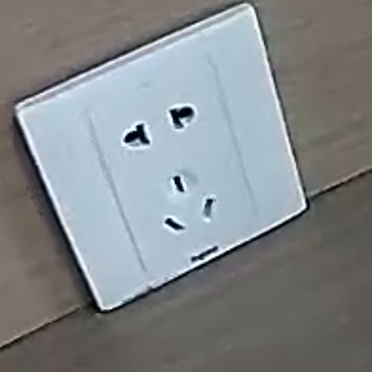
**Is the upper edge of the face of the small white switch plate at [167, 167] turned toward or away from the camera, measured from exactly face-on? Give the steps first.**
Normal (right, down, forward): (0.30, 0.43, -0.85)
Result: Toward the camera.

